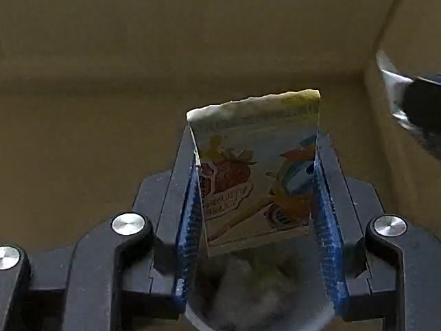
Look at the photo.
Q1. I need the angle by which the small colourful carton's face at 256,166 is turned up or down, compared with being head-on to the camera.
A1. 38 degrees down

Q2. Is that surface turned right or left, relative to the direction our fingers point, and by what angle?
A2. 11 degrees right

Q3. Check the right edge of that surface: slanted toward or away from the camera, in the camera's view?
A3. away

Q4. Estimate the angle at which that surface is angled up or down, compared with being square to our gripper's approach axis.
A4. 5 degrees down

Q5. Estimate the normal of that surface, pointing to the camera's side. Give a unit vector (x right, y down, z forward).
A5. [0.15, 0.60, -0.79]

